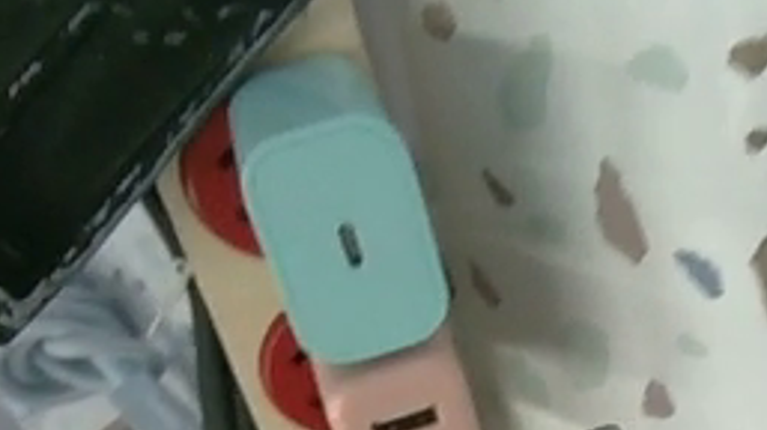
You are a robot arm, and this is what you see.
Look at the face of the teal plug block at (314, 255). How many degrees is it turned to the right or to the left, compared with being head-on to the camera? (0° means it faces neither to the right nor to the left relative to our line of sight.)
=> 3° right
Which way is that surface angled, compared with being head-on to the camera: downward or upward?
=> down
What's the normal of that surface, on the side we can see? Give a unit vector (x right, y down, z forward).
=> (0.11, 0.29, -0.95)
